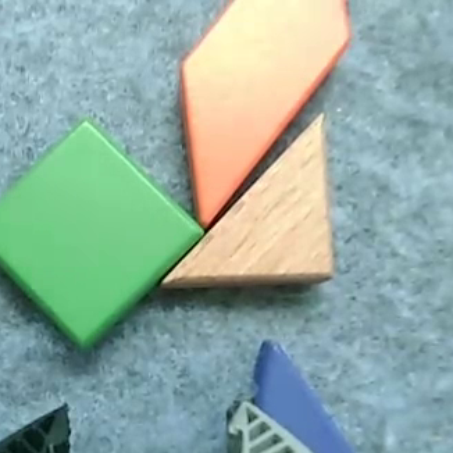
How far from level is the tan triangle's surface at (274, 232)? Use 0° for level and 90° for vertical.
1 degree
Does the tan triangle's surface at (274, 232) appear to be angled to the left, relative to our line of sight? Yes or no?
no
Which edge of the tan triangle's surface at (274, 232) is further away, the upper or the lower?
upper
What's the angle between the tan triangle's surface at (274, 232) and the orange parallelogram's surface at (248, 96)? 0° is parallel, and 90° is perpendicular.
3 degrees
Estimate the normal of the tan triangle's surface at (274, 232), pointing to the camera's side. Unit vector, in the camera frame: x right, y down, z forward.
(0.17, -0.27, -0.95)
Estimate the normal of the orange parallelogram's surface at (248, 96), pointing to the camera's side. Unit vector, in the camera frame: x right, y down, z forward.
(0.13, -0.22, -0.97)
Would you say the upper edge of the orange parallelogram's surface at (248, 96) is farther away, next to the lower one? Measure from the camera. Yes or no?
yes
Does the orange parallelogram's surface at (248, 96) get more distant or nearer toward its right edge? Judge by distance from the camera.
more distant
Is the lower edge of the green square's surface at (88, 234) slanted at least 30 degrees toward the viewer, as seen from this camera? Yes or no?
no
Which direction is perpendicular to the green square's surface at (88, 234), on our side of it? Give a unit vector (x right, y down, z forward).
(0.16, -0.26, -0.95)
